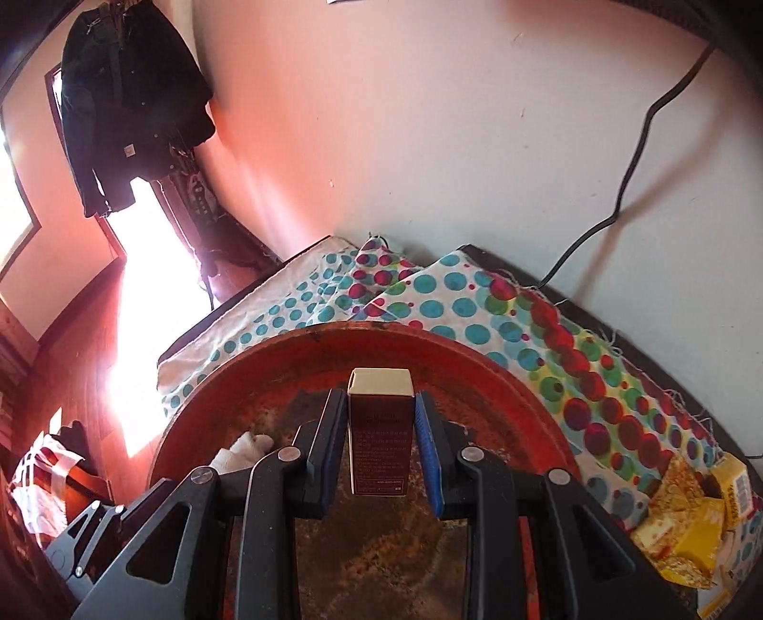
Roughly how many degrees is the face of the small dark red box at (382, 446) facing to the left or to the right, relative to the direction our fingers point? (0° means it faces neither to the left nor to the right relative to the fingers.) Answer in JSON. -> {"direction": "left", "degrees": 1}
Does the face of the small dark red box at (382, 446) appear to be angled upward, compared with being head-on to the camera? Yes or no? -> No
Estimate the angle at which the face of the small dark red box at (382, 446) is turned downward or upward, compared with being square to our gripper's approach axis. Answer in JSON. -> {"direction": "down", "degrees": 3}
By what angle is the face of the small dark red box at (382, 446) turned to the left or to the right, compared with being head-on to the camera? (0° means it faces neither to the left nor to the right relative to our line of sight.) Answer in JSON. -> {"direction": "left", "degrees": 2}
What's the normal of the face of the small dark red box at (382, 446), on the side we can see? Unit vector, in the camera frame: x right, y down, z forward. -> x=-0.03, y=0.26, z=-0.96
